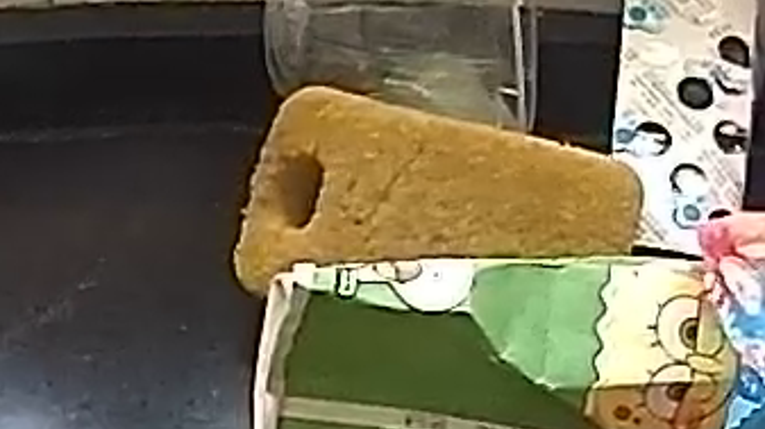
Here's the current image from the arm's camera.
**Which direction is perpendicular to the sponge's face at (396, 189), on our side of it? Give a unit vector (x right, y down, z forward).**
x=-0.22, y=-0.21, z=-0.95

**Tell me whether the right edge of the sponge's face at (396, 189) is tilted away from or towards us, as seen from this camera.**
towards us

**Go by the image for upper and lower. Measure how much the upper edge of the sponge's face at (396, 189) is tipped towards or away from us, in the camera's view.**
13 degrees away from us

